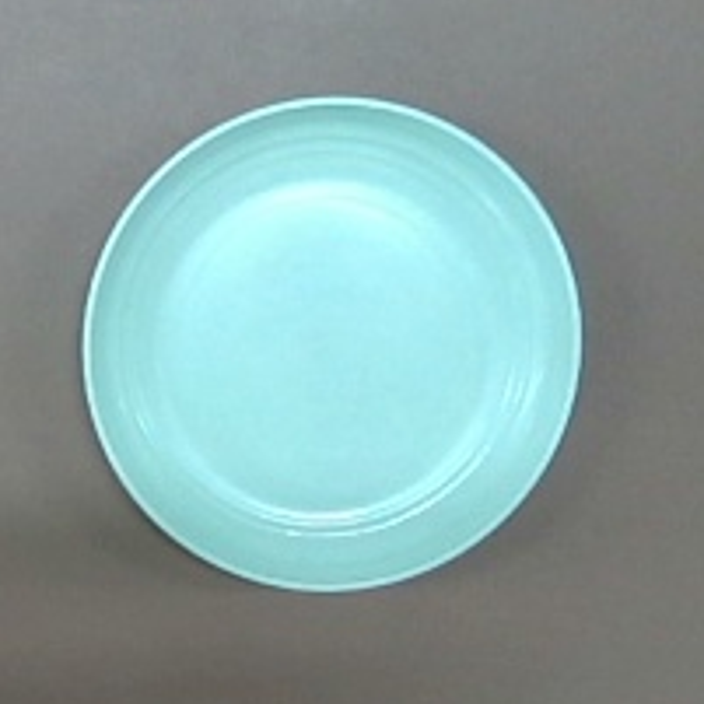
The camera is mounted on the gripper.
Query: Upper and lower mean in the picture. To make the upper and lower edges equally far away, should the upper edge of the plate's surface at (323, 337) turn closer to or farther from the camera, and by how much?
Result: turn it 5° farther from the camera
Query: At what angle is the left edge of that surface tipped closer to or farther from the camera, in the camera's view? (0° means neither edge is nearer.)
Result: 7° closer
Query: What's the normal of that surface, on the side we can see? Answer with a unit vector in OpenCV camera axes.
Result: x=0.15, y=0.09, z=-0.98
